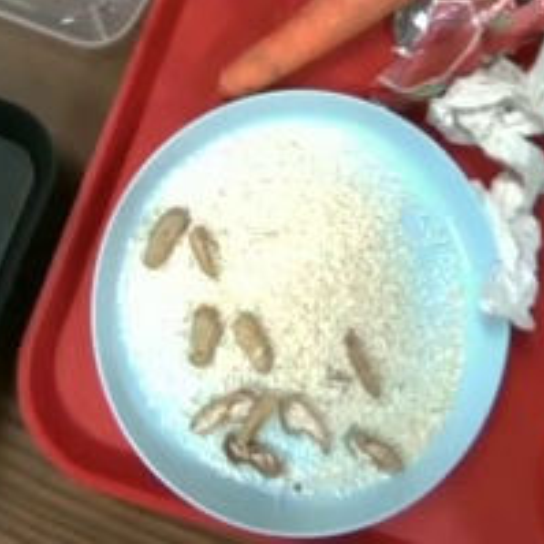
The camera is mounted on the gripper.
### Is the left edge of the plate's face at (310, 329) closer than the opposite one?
yes

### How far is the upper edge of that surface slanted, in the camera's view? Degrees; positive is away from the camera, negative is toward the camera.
-3

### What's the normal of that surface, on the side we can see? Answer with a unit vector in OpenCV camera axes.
x=0.21, y=0.00, z=-0.98

